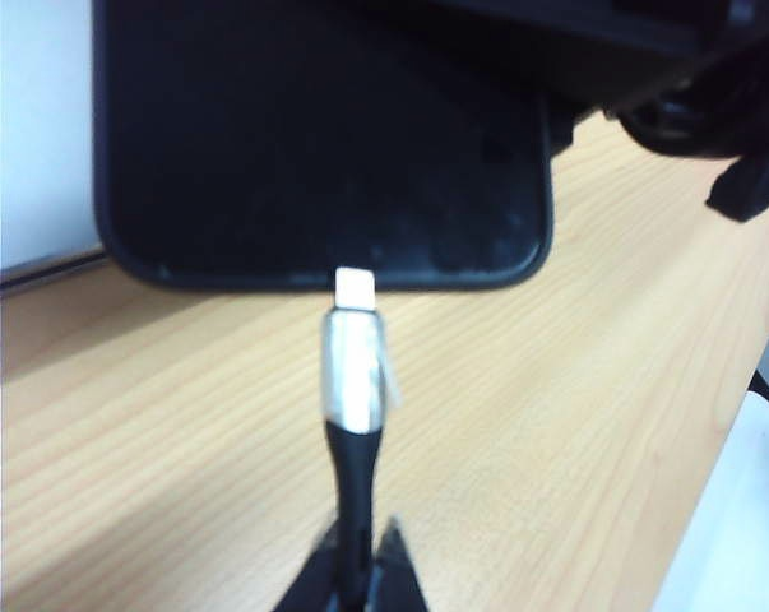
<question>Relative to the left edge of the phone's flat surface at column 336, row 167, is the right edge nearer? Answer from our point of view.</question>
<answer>No</answer>
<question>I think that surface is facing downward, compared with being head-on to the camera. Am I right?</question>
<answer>No</answer>
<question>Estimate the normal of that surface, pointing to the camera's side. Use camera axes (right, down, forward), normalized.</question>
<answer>(0.27, -0.08, -0.96)</answer>
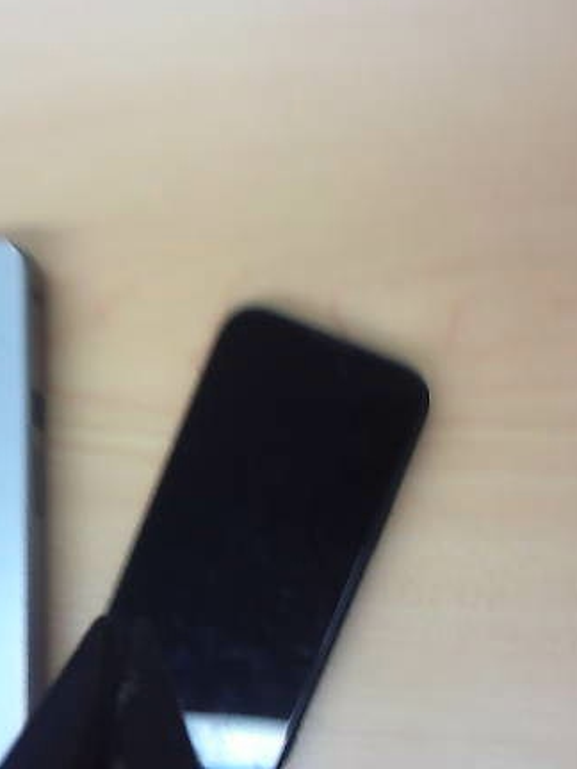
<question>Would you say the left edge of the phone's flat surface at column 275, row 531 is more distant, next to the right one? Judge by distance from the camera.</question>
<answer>Yes</answer>
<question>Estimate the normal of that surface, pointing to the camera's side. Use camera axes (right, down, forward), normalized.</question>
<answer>(-0.14, -0.01, -0.99)</answer>
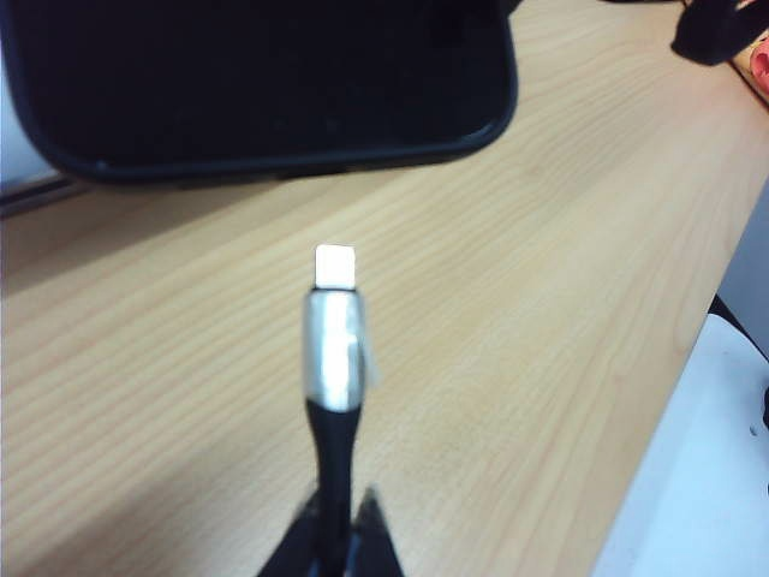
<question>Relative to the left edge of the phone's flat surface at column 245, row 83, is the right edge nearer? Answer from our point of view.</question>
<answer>No</answer>
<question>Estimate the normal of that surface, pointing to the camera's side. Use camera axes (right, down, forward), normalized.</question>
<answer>(0.41, 0.00, -0.91)</answer>
